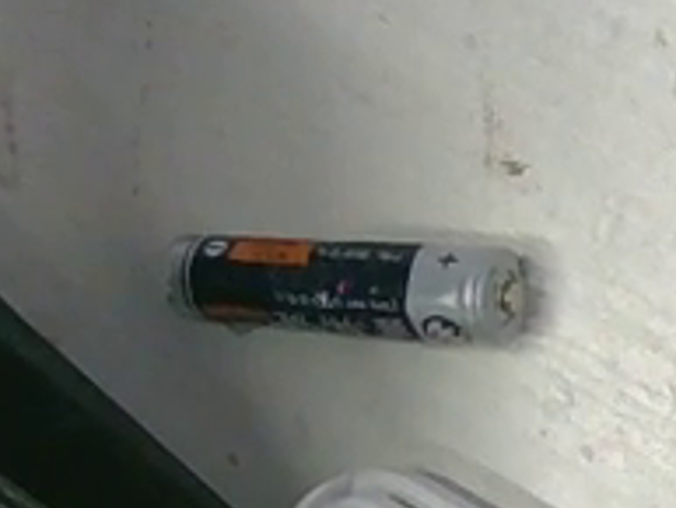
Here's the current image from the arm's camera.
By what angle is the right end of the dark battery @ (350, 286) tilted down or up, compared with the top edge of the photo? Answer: 2° down.
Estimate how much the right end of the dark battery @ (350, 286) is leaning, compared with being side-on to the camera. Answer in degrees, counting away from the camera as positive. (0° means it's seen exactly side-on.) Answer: -34
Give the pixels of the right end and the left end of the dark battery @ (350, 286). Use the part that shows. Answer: (526, 293) and (169, 280)
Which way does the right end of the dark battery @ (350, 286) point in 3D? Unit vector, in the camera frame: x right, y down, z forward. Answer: (0.83, 0.00, -0.56)
